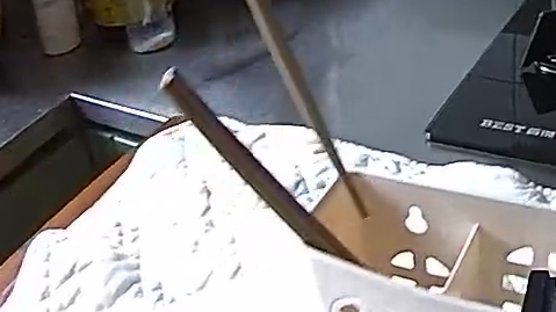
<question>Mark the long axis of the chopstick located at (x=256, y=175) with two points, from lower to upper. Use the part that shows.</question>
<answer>(x=354, y=271) and (x=164, y=74)</answer>
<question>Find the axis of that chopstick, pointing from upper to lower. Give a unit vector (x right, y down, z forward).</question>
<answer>[0.64, 0.67, 0.37]</answer>
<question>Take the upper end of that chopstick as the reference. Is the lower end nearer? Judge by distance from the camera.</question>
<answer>nope</answer>
